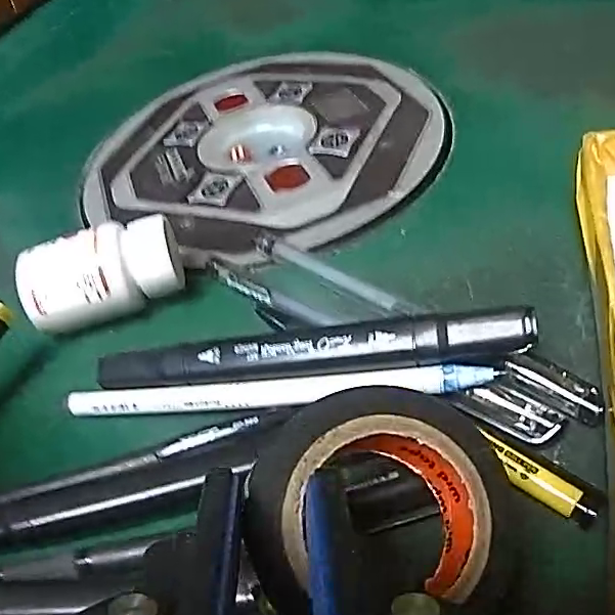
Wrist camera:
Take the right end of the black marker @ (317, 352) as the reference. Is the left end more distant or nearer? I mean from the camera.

More distant.

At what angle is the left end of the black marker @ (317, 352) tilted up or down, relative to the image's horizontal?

6° down.

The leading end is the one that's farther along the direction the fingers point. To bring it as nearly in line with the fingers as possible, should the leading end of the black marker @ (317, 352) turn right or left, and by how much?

Turn it 74° right.

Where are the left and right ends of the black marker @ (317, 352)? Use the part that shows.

(97, 373) and (537, 327)

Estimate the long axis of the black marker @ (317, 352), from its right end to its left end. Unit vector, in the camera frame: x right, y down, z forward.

[-0.96, 0.12, 0.26]

